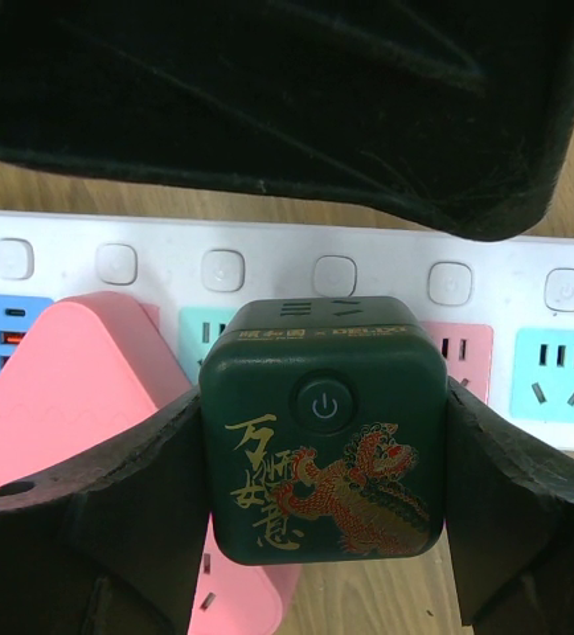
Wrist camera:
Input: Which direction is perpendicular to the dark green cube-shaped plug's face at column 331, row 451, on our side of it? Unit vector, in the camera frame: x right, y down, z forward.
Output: x=-0.07, y=0.17, z=-0.98
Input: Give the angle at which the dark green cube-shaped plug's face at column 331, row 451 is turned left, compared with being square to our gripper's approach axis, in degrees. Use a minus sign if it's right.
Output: -3
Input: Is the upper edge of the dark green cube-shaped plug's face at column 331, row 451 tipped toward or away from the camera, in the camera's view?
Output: toward the camera
